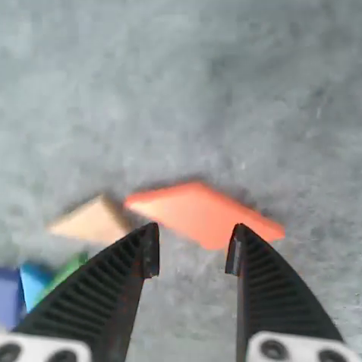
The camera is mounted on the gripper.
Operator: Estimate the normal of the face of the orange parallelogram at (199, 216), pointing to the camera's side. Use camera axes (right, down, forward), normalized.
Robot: (-0.04, 0.55, -0.83)
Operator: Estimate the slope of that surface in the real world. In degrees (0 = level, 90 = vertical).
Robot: 3 degrees
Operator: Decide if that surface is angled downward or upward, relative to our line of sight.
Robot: downward
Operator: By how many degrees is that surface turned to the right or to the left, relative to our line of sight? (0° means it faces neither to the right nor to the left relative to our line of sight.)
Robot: 0 degrees
